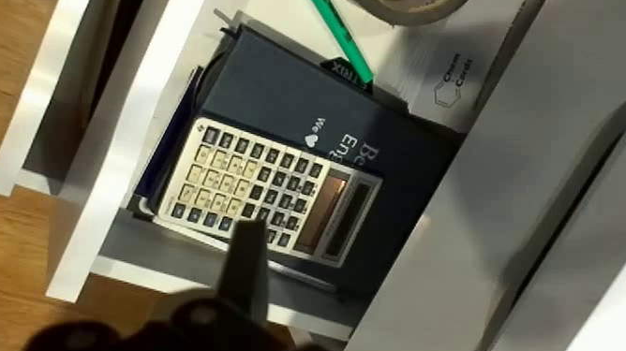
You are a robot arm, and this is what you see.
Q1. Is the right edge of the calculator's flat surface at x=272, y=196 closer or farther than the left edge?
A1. farther

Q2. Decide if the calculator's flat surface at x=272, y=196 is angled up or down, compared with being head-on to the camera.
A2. down

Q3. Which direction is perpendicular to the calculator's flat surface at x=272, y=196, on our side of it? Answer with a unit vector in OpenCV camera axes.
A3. [0.31, 0.38, -0.87]

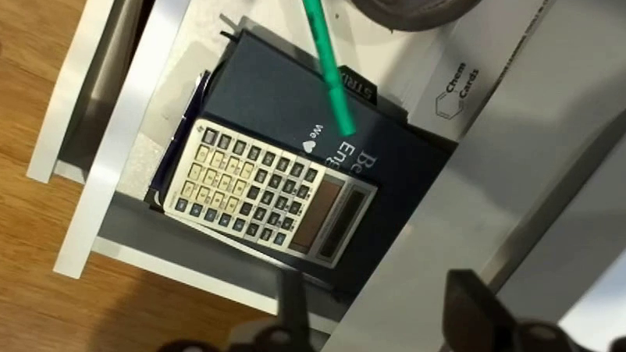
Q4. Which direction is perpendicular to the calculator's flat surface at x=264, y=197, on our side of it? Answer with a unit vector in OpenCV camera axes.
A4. [0.18, 0.38, -0.91]

